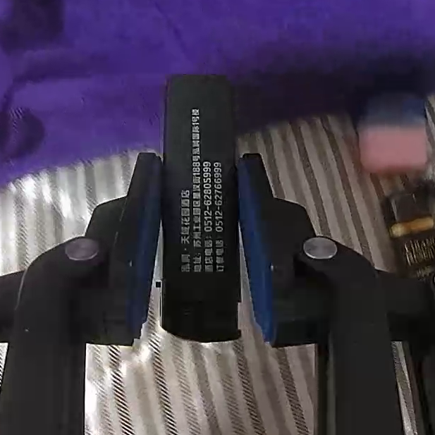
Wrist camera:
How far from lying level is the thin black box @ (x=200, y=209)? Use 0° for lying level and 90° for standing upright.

4 deg

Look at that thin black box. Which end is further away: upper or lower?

Upper

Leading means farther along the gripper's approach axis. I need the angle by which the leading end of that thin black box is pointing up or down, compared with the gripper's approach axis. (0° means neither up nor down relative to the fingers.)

Up by 44 deg

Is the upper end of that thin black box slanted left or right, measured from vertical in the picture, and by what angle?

Left by 2 deg

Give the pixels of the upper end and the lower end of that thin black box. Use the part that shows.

(x=196, y=75) and (x=204, y=342)

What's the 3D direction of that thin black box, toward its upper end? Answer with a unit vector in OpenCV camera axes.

x=-0.04, y=-0.99, z=0.15

